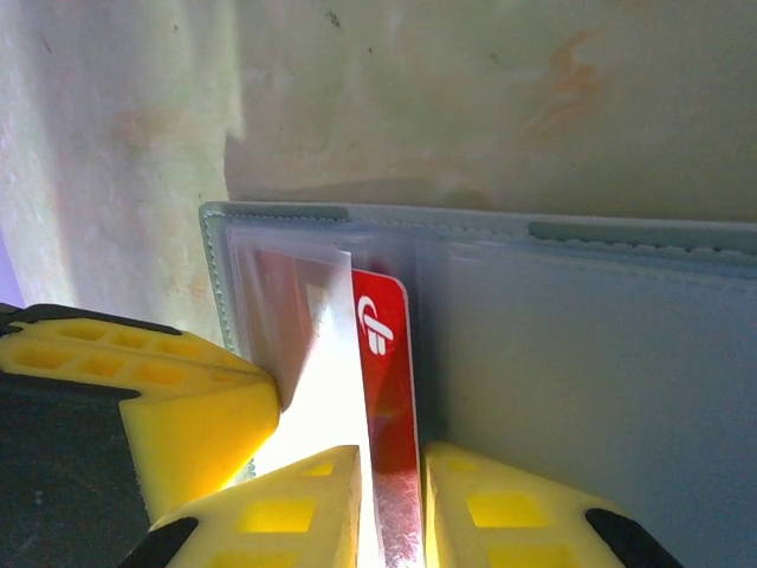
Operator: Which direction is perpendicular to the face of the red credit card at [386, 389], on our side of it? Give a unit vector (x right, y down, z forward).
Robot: [-0.66, 0.27, -0.70]
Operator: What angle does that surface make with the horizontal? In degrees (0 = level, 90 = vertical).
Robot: 1°.
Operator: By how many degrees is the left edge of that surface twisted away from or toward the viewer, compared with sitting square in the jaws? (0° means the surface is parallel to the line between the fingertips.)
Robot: Away by 41°.
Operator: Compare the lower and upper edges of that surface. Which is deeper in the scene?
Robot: Lower.
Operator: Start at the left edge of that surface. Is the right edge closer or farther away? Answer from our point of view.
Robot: Closer.
